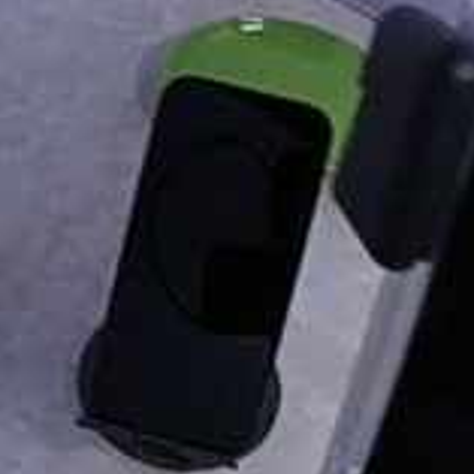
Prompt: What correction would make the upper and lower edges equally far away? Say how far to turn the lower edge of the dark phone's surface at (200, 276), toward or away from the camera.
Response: turn it toward the camera by 5°

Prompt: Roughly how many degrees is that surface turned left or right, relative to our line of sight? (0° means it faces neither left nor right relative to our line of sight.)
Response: left by 6°

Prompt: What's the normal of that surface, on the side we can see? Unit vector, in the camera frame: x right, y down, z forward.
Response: [-0.06, 0.06, -1.00]

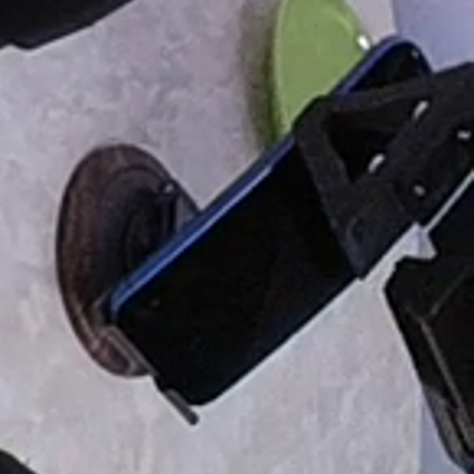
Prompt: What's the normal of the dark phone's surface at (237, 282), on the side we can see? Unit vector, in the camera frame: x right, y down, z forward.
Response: [0.06, 0.11, -0.99]

